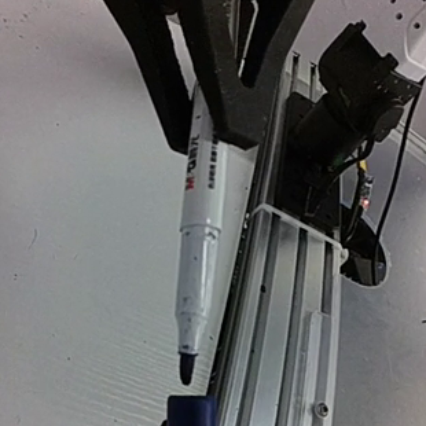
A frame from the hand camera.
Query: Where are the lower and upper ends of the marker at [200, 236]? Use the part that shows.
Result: [188, 384] and [211, 88]
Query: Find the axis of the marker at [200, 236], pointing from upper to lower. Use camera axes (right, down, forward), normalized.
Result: (-0.07, 0.94, -0.32)
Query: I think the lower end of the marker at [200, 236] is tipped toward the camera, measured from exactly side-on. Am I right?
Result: Yep.
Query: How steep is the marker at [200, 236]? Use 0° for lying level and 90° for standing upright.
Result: 20 degrees.
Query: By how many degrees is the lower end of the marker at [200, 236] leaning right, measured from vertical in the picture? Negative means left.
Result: -5
